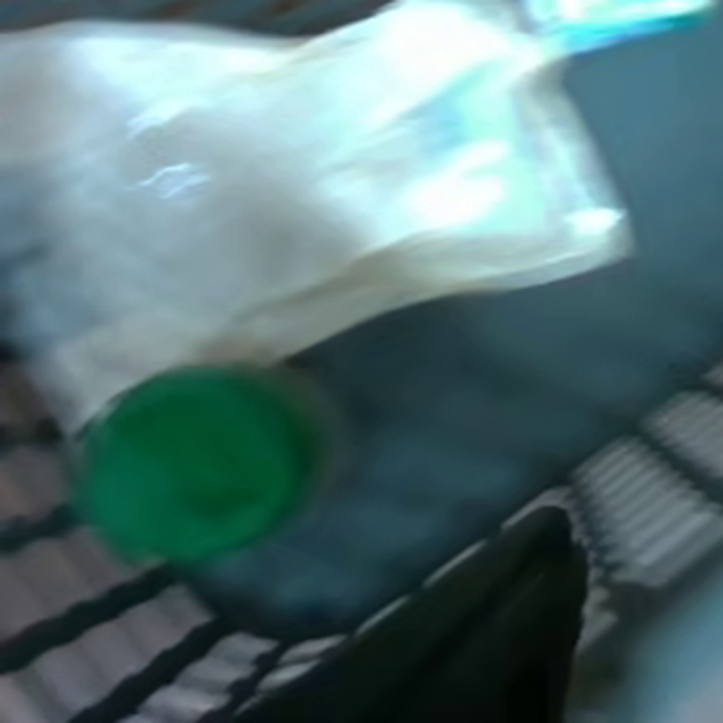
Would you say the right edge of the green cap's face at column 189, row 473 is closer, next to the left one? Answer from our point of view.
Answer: yes
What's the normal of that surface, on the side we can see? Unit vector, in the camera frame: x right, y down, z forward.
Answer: [-0.18, -0.03, -0.98]
